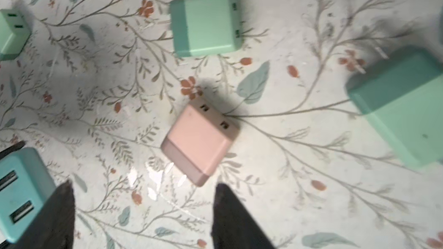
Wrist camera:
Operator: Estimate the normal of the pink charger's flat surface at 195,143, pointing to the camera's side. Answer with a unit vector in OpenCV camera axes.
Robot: x=-0.30, y=0.24, z=-0.92
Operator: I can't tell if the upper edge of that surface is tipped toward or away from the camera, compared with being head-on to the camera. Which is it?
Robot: Toward.
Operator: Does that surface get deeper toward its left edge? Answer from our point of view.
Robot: Yes.
